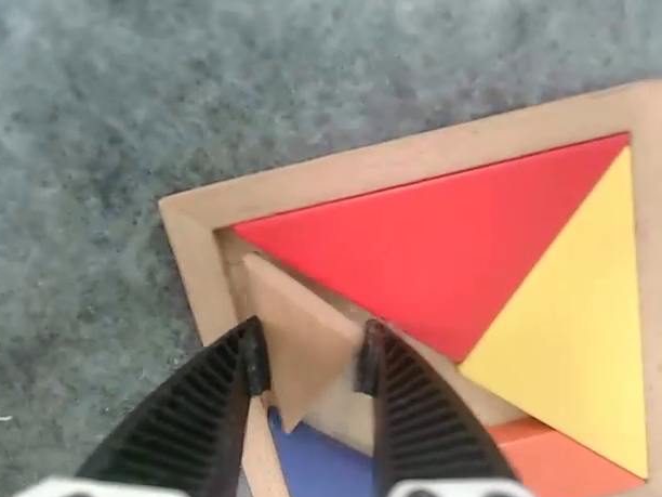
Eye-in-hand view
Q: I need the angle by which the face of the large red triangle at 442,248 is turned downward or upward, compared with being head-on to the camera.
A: 14 degrees downward
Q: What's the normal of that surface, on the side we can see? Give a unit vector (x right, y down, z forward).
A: (0.07, 0.23, -0.97)
